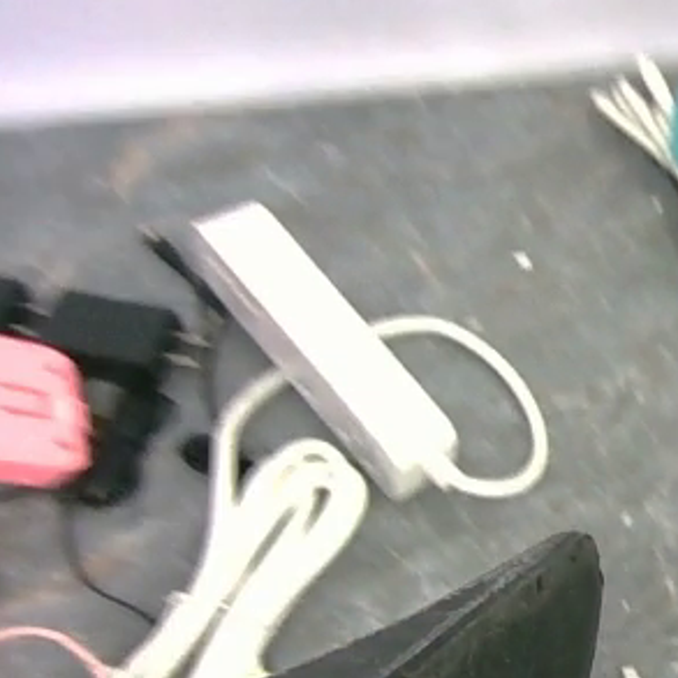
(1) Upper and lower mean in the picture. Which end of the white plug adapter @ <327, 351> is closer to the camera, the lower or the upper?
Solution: lower
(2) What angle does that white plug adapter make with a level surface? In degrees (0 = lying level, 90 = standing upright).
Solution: 3°
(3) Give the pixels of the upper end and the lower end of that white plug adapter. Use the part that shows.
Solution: <205, 211> and <438, 476>
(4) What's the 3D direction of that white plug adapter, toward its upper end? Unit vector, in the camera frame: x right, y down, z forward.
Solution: x=-0.53, y=-0.69, z=0.50
